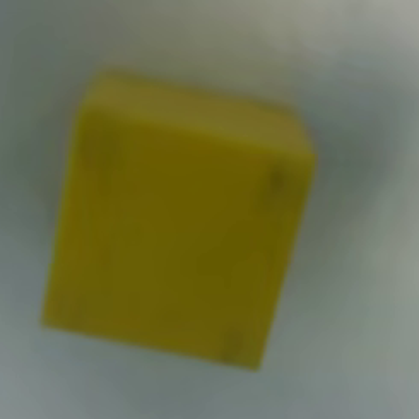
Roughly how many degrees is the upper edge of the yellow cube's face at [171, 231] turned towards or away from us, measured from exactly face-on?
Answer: towards by 22°
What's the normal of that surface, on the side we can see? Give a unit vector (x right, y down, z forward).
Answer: (0.02, 0.36, -0.93)
